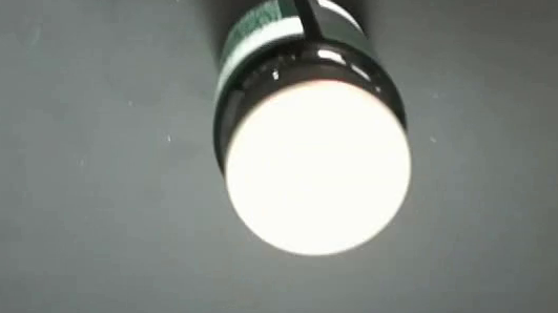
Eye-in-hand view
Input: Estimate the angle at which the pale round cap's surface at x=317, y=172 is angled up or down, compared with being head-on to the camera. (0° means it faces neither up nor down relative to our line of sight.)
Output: 19° down
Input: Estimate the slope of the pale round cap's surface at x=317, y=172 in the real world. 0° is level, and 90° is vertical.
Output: 5°
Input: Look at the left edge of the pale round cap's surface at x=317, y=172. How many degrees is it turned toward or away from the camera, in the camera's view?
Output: 4° toward
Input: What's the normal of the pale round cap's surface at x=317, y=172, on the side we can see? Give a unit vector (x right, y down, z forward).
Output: [0.02, 0.31, -0.95]
